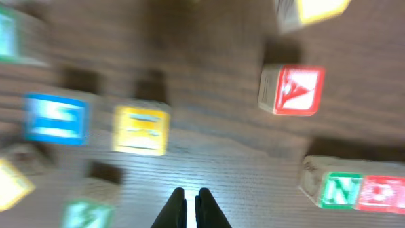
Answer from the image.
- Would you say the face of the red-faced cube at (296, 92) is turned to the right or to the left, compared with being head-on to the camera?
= right
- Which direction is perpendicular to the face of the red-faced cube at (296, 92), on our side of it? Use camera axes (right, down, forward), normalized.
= x=0.12, y=0.19, z=-0.97
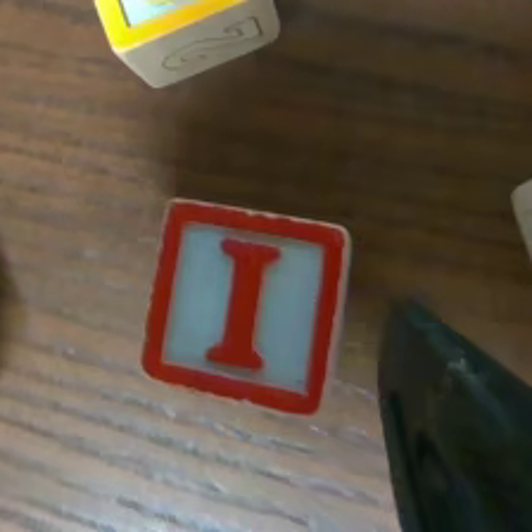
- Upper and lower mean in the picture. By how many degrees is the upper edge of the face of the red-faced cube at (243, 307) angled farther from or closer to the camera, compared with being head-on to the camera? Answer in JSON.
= {"direction": "closer", "degrees": 3}
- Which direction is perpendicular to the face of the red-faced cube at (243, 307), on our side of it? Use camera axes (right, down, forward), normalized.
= x=-0.10, y=0.00, z=-0.99
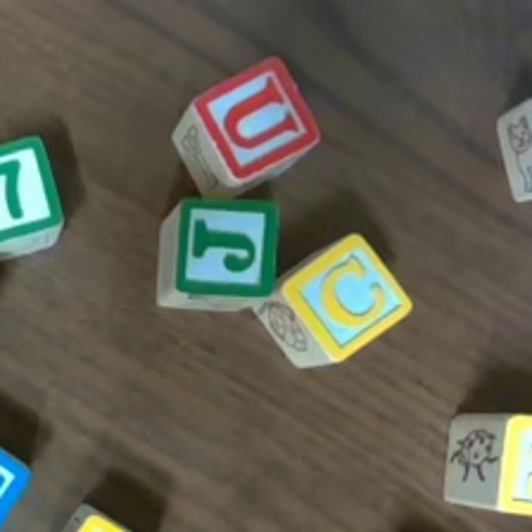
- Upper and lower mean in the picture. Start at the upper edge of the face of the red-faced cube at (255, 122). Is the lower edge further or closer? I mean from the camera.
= closer
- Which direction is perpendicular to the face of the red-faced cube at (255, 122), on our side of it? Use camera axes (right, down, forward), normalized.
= x=0.30, y=-0.16, z=-0.94
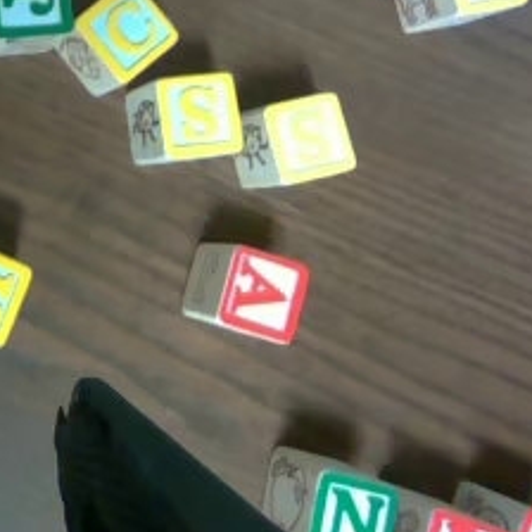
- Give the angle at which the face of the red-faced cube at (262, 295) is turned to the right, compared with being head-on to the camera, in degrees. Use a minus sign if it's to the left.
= 31
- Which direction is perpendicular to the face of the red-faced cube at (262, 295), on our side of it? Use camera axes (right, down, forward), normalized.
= x=0.51, y=0.04, z=-0.86
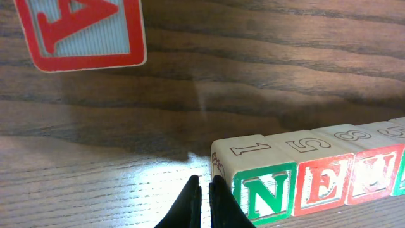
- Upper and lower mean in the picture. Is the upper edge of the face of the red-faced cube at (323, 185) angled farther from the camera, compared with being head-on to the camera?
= no
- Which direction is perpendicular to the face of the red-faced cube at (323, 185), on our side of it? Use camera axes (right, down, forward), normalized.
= x=0.24, y=0.25, z=-0.94
